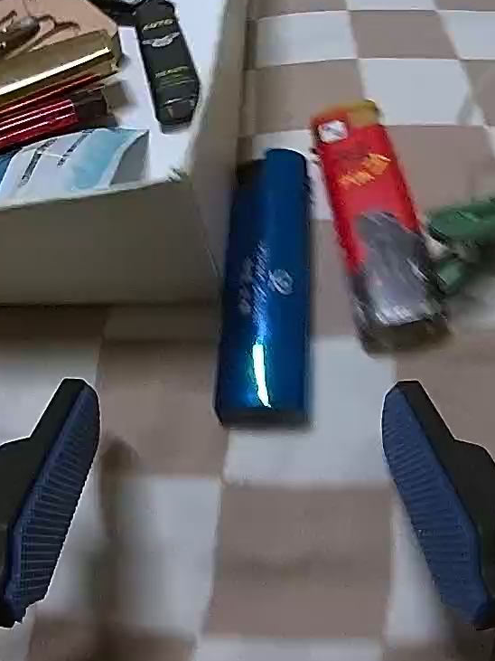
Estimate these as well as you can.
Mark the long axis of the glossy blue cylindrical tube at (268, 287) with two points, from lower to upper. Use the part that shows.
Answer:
(261, 426) and (274, 148)
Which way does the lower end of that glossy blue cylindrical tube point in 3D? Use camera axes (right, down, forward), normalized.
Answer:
(-0.06, 0.92, -0.39)
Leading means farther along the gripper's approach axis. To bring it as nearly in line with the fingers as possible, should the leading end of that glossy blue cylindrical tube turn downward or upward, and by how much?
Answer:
Turn it 44° down.
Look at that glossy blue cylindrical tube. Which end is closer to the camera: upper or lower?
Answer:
Lower.
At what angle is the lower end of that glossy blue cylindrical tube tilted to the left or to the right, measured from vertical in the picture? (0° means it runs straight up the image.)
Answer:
3° left.
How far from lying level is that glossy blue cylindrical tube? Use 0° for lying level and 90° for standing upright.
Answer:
3°.
